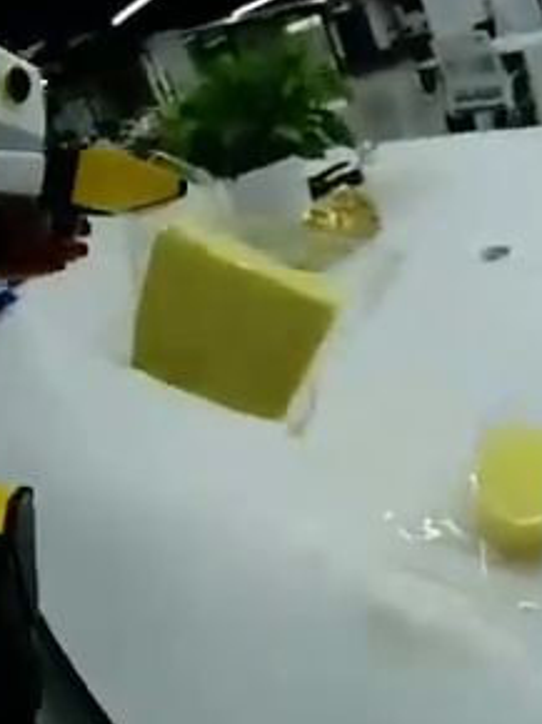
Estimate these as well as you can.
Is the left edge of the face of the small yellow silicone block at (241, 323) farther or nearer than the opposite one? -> Farther
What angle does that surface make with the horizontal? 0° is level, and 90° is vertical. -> 77 deg
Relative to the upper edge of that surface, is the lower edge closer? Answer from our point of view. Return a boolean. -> False
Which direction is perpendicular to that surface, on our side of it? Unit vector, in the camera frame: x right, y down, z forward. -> x=-0.23, y=0.37, z=-0.90
